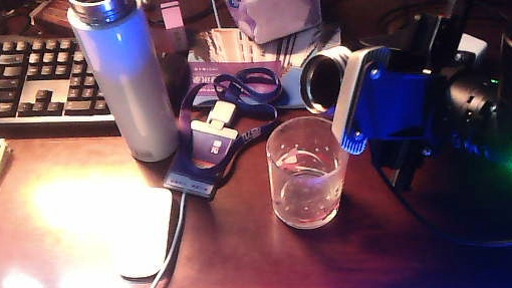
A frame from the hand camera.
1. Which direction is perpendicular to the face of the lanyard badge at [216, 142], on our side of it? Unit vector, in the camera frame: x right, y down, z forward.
x=-0.08, y=-0.64, z=-0.76
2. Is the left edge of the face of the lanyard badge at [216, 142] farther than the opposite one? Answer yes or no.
yes
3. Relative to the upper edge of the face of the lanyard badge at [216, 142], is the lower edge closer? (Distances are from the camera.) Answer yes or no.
yes
